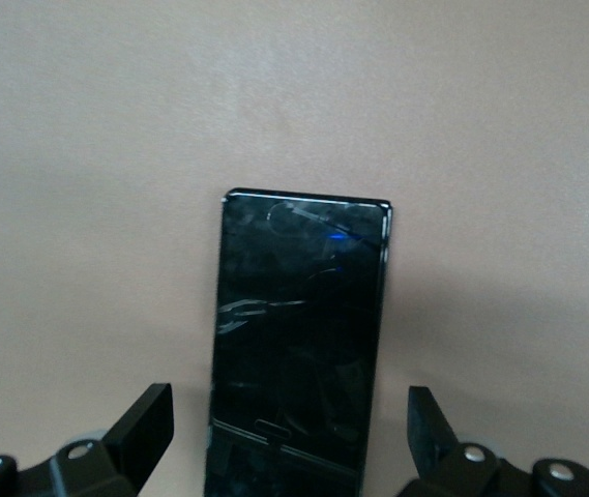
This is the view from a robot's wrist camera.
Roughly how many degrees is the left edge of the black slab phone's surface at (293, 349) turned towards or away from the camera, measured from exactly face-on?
Away by 9°
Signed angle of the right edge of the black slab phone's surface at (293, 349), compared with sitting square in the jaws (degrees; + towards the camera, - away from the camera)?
5
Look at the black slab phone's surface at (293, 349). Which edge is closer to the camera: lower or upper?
Upper
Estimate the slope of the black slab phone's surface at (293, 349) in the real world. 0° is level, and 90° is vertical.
1°
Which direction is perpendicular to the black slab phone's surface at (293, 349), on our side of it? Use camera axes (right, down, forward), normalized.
x=-0.15, y=0.10, z=-0.98
